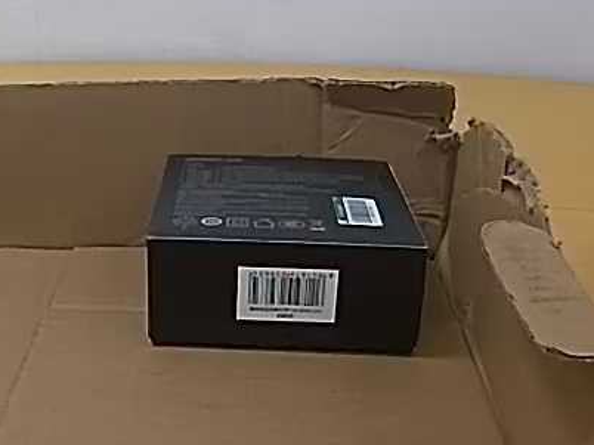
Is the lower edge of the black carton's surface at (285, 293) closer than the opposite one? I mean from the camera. no
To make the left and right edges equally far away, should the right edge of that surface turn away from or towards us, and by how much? turn it 2° towards us
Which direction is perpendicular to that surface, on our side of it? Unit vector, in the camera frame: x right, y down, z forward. (0.04, 0.36, -0.93)
